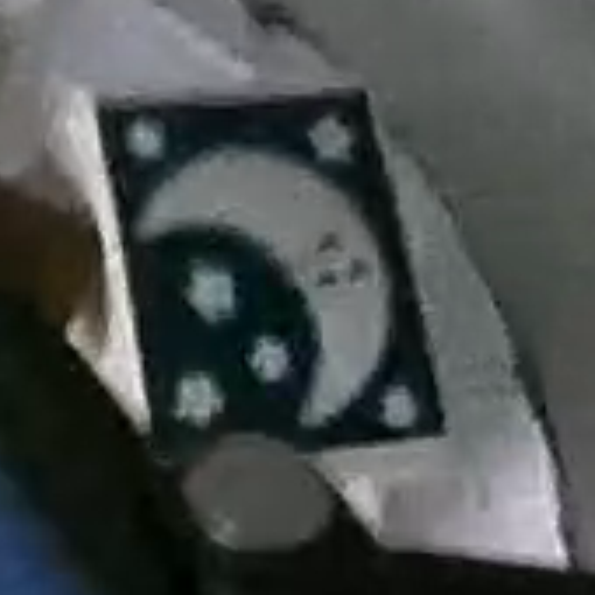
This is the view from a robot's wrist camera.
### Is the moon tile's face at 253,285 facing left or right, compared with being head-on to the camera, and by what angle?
Right by 31°

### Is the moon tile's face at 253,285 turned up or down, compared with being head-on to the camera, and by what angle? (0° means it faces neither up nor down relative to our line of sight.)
Up by 30°

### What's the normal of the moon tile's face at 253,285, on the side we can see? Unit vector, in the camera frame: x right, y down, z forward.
x=0.47, y=-0.44, z=-0.76

